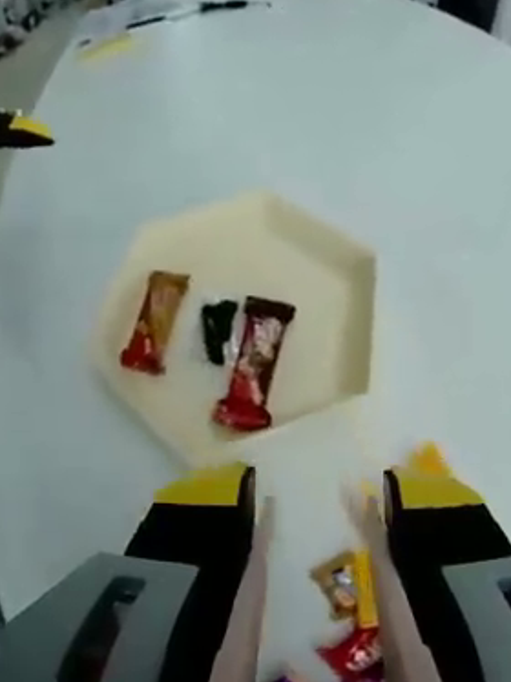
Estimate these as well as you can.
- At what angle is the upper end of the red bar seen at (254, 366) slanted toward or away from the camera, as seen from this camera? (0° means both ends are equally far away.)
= away by 22 deg
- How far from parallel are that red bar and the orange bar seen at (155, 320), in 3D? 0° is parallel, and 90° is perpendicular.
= 7 deg
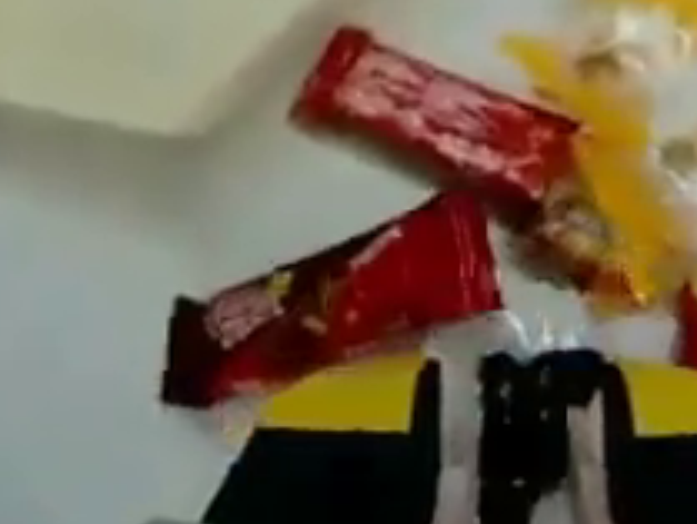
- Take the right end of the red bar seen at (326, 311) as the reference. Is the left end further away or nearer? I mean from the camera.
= further away
